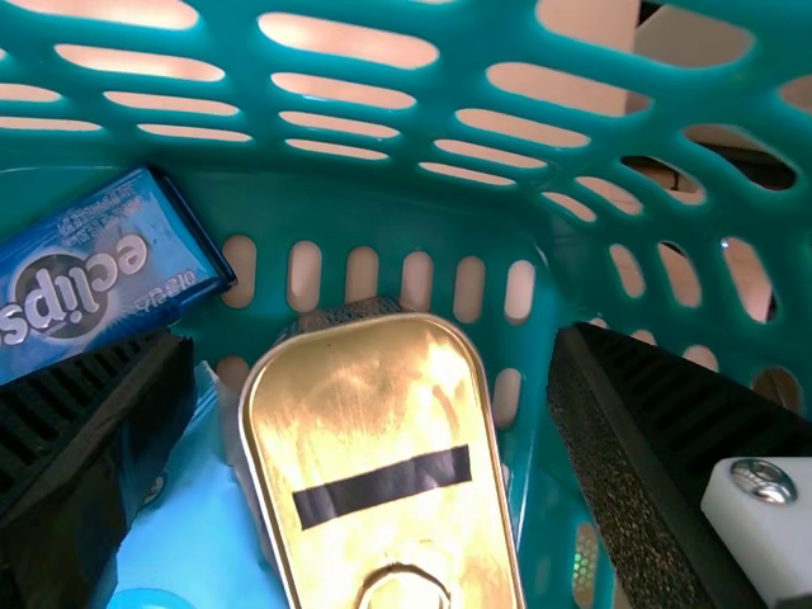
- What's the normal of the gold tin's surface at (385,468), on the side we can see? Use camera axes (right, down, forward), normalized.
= x=0.19, y=0.06, z=-0.98
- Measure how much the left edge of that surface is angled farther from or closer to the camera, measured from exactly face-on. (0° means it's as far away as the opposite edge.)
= 10° closer to the camera
